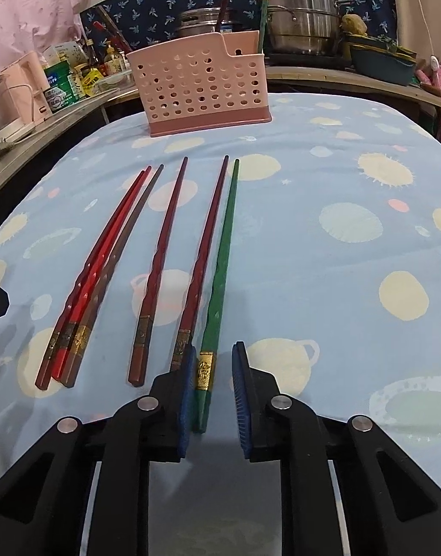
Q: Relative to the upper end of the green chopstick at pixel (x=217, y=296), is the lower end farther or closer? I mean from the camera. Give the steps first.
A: Ends: lower (x=196, y=432); upper (x=237, y=159)
Axis, upper to lower (right, down, forward): (-0.11, 0.77, -0.62)
Result: Closer
